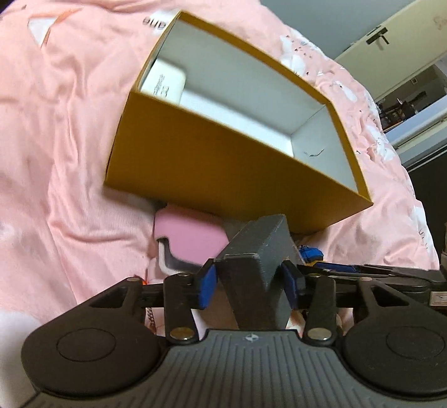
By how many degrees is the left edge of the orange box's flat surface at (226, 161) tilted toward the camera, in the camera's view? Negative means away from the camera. 3
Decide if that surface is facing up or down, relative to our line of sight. Down.
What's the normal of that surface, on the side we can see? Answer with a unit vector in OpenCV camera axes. [0.04, 0.86, -0.50]
